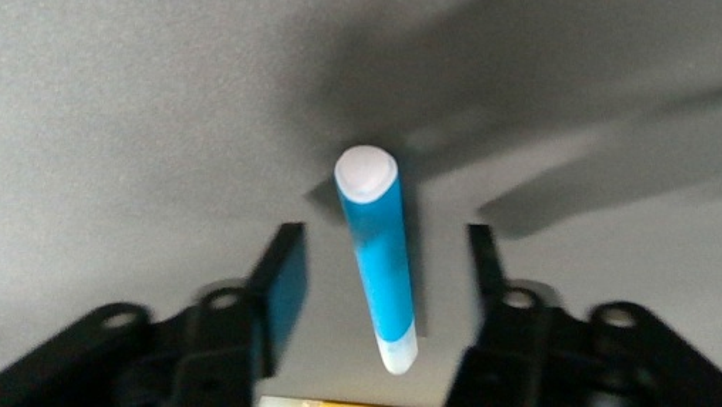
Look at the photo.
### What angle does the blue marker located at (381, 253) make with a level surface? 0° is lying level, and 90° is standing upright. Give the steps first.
Ends: lower (404, 372); upper (361, 145)
Axis, upper to lower (right, down, forward): (0.13, 0.56, 0.82)
Up: (-0.12, 0.84, -0.52)
Result: 2°

